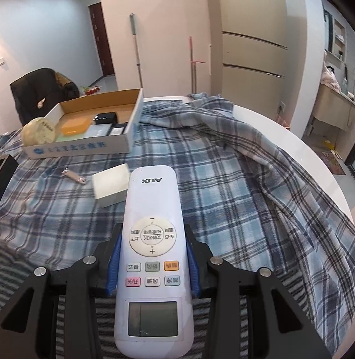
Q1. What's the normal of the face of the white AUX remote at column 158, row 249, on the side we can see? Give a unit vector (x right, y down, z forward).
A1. (-0.02, -0.74, -0.68)

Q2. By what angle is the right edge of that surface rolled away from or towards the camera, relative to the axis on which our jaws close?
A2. Towards the camera by 8°.

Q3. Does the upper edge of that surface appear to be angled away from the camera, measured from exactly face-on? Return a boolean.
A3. True

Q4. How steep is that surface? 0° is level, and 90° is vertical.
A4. 6°.

